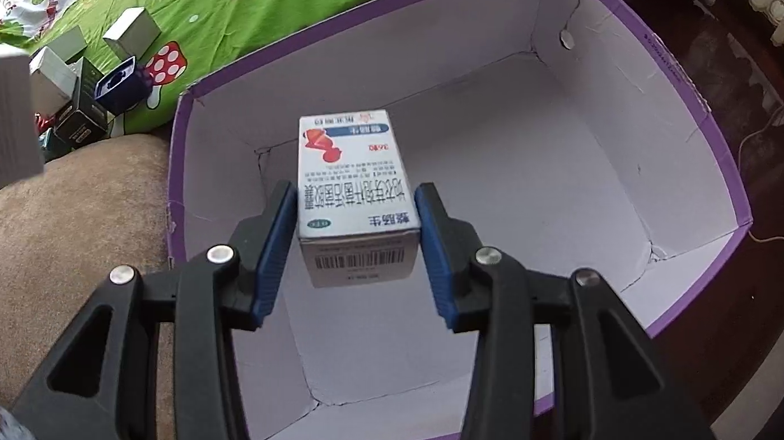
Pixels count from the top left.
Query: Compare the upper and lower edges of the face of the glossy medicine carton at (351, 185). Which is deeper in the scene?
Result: upper
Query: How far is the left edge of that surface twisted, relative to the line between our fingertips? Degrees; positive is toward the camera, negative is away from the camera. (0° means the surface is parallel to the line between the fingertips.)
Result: -3
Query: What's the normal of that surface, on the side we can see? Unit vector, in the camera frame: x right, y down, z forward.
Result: [0.02, -0.49, -0.87]
